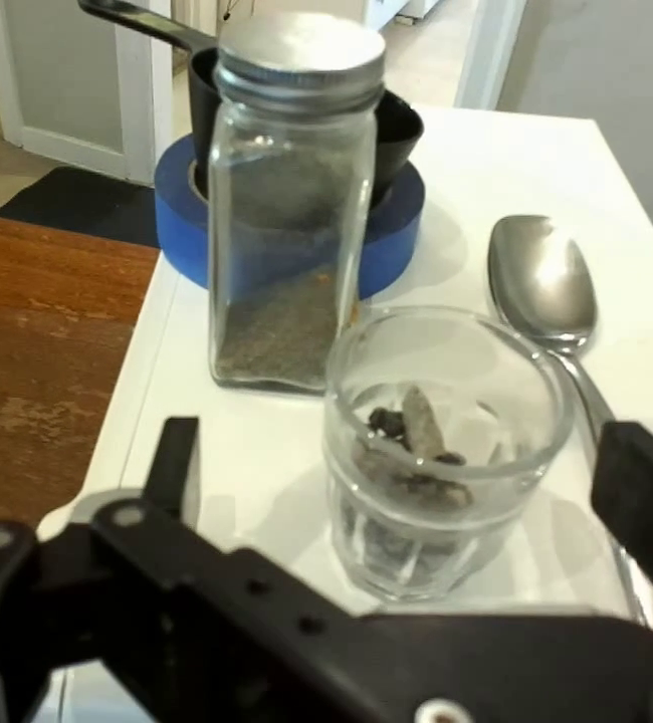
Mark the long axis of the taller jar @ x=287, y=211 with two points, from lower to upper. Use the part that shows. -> x=267, y=390 and x=309, y=12
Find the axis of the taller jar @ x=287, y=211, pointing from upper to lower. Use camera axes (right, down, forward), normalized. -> (-0.13, 0.75, 0.65)
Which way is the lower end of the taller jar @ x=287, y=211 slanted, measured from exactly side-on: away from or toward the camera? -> Away from the camera
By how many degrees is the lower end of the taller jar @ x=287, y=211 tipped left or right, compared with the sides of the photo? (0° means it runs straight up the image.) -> Left by 6°
